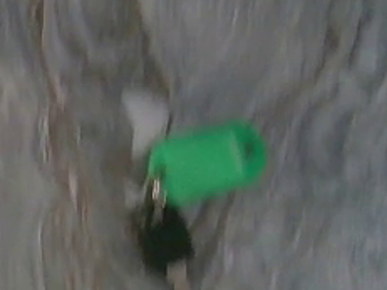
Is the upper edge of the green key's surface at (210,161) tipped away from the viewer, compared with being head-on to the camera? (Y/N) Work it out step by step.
Normal (right, down, forward): [0.63, -0.17, -0.75]
Result: Y
